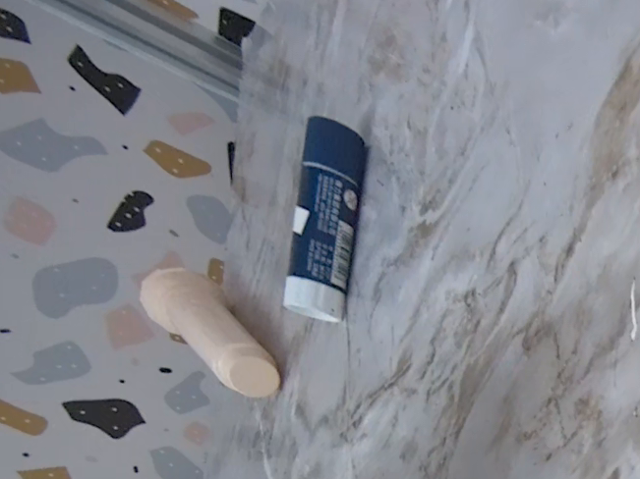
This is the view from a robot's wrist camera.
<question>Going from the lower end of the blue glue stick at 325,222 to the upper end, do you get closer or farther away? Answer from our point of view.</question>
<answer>farther away</answer>
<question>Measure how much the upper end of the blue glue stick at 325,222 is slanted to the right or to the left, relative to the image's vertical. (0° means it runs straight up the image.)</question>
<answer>8 degrees right</answer>
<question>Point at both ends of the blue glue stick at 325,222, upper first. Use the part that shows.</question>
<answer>339,122 and 312,317</answer>
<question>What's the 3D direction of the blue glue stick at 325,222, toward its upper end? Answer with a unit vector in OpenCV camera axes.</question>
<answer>x=0.24, y=-0.94, z=0.23</answer>
